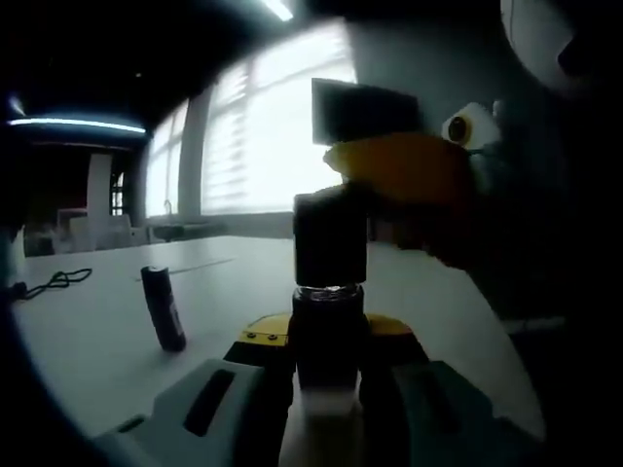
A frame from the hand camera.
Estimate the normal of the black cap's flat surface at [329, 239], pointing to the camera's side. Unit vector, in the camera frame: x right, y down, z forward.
[-0.09, 0.11, -0.99]
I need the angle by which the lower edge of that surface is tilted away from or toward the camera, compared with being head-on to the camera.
8° away.
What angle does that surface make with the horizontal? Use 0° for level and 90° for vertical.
89°.
